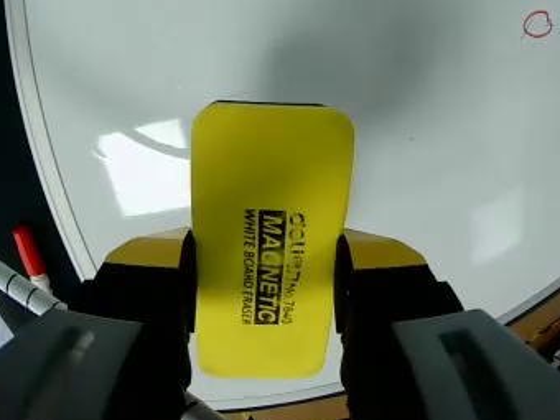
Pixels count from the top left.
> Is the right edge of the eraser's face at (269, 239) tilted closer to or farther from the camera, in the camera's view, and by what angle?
1 degree farther
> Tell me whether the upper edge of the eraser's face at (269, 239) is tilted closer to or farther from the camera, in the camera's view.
closer
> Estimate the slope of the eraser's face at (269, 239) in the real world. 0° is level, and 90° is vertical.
6 degrees
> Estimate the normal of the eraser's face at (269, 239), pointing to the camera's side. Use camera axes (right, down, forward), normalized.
[0.05, 0.31, -0.95]
